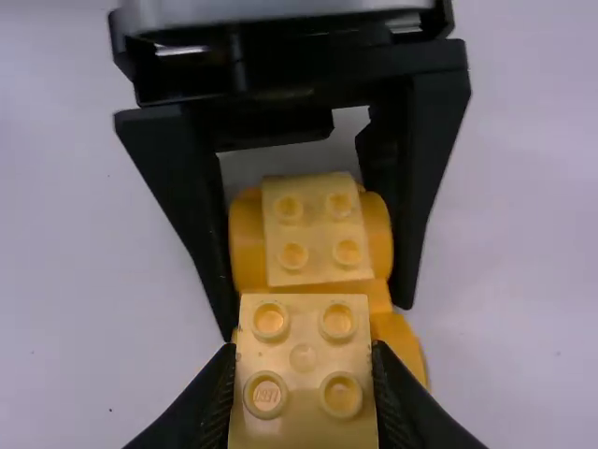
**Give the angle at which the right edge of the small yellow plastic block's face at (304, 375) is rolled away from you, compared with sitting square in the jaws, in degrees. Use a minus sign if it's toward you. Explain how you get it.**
Normal (right, down, forward): x=-0.02, y=-0.46, z=-0.89
Line between the fingertips: x=1.00, y=-0.01, z=-0.01
Result: 0

